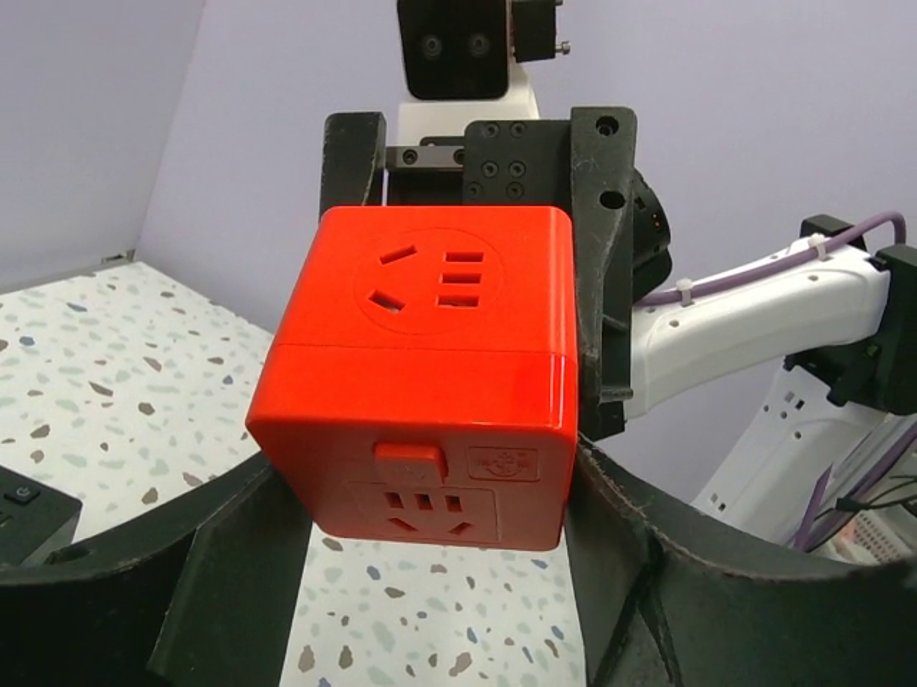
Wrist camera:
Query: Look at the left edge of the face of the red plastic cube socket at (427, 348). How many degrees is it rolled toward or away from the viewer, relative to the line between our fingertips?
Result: away by 6 degrees
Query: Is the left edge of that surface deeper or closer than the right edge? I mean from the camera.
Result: deeper
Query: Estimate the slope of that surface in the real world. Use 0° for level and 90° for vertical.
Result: 44 degrees
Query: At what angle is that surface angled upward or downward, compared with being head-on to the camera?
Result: up by 35 degrees
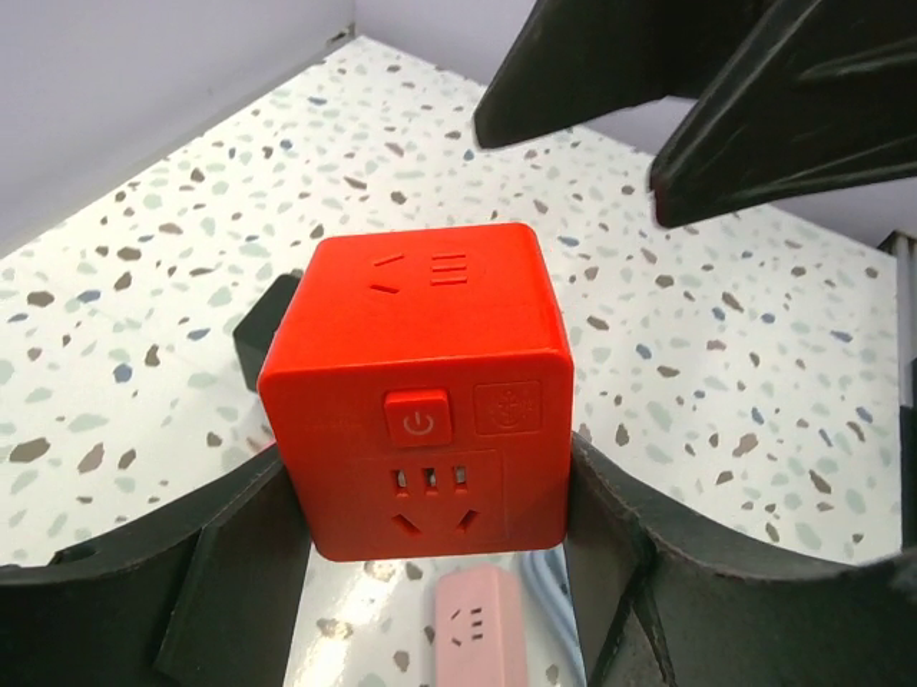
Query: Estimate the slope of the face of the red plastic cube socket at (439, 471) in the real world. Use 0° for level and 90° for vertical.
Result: 70 degrees
